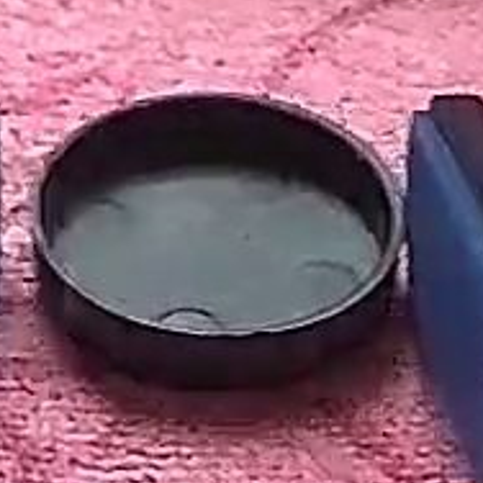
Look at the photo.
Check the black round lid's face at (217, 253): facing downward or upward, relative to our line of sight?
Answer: up
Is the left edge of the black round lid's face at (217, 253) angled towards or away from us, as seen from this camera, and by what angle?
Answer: towards by 1 degree
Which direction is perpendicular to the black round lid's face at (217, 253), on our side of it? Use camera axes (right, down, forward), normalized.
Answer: [0.03, -0.70, -0.71]
